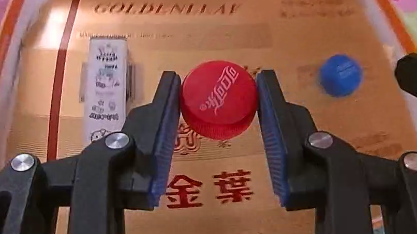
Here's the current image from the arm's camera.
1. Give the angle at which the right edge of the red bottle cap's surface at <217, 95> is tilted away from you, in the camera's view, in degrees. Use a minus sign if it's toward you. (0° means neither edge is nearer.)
1
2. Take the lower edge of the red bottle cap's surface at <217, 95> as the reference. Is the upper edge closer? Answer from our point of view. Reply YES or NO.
NO
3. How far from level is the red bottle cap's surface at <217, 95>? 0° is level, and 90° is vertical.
8 degrees.
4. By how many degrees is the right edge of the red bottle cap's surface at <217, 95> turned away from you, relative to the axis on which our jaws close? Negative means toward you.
1
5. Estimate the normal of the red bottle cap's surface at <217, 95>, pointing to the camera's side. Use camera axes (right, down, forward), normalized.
[0.00, -0.42, -0.91]
